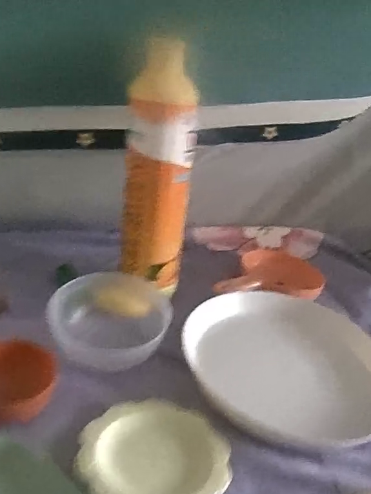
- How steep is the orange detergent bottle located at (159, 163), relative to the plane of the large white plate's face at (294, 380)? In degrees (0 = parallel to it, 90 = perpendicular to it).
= 85 degrees
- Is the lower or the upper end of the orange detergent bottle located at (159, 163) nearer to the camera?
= the upper end
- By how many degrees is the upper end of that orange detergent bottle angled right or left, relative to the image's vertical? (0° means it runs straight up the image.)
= right by 4 degrees
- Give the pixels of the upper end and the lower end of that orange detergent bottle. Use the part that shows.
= (166, 37) and (147, 292)
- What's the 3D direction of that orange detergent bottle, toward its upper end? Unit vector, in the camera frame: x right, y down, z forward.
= [0.14, -0.93, -0.35]
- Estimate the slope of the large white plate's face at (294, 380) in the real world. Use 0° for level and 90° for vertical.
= 0 degrees
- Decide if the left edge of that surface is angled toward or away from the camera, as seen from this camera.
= toward the camera
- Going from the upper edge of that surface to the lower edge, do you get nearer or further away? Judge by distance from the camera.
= nearer
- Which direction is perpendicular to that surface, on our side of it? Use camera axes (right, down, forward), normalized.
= [0.13, -0.89, -0.43]
